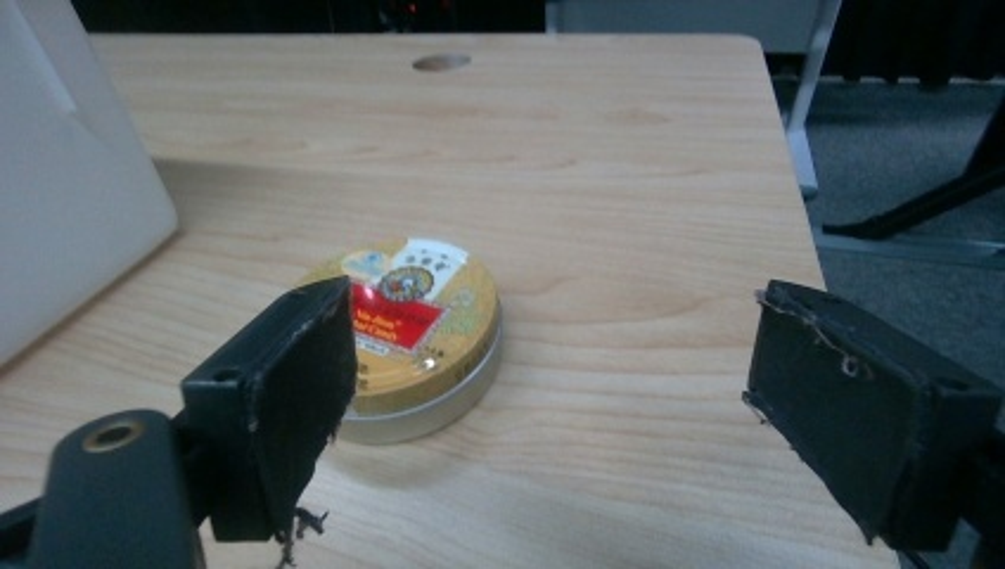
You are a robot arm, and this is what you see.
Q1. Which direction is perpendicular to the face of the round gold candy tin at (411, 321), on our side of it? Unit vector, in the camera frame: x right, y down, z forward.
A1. [-0.06, -0.76, -0.64]

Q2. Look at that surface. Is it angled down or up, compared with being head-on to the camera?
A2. up

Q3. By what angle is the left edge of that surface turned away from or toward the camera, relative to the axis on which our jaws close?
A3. 4° away from the camera

